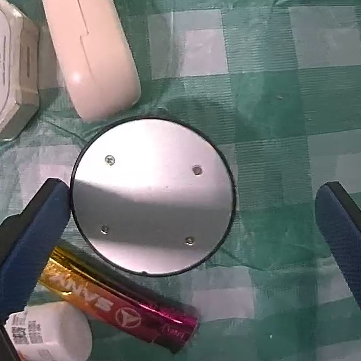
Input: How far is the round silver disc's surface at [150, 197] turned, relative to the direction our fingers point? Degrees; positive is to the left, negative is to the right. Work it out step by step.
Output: Normal (right, down, forward): [-0.03, 0.15, -0.99]
Fingers: [0.03, -0.50, 0.87]
Result: 0
